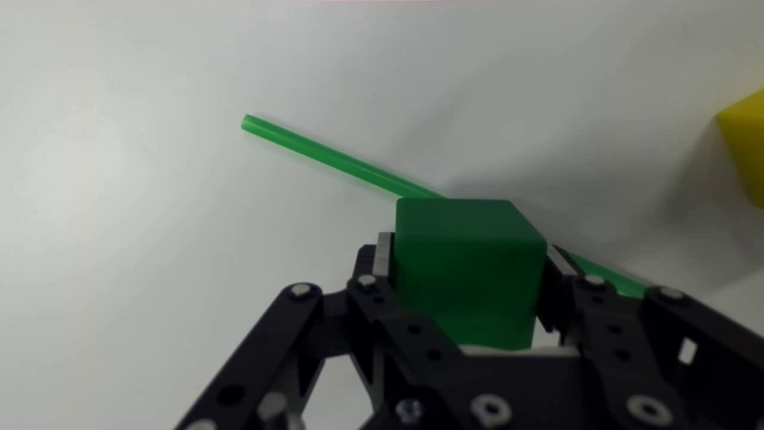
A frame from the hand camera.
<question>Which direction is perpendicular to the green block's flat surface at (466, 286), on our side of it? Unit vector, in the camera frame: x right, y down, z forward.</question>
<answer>[-0.06, 0.33, -0.94]</answer>
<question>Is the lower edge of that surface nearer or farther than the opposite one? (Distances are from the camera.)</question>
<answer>farther</answer>
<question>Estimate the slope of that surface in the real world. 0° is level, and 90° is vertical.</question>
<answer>3 degrees</answer>
